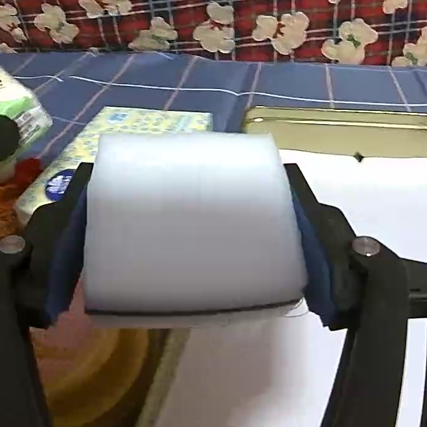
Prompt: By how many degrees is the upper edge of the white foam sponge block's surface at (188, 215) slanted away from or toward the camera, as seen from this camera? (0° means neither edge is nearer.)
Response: 32° away

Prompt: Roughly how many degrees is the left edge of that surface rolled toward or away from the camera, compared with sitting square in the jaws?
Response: 2° toward

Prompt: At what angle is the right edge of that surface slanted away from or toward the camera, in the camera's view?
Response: 2° away

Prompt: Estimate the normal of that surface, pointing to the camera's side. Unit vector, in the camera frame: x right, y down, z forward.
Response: x=0.08, y=-0.53, z=-0.84

